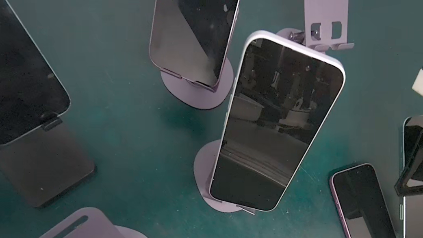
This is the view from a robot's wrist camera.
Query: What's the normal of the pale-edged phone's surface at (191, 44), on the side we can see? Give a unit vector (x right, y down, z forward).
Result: [-0.10, 0.16, -0.98]
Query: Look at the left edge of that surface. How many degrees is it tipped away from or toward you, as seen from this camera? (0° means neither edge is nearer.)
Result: away from me by 9°
